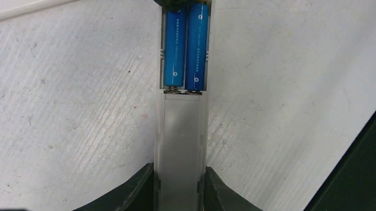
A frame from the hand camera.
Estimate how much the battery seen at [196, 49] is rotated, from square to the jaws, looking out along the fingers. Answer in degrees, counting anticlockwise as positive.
-3
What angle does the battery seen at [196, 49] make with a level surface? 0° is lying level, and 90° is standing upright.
2 degrees
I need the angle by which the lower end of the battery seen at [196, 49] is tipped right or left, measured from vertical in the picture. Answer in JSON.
{"direction": "left", "degrees": 3}
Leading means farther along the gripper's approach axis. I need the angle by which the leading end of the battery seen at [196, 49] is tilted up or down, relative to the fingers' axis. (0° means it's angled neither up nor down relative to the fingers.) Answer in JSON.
{"direction": "up", "degrees": 48}
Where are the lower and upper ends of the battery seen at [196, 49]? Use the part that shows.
[194, 90] and [198, 3]
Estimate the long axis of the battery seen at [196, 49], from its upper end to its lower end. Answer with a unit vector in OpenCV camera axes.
x=-0.05, y=1.00, z=-0.02
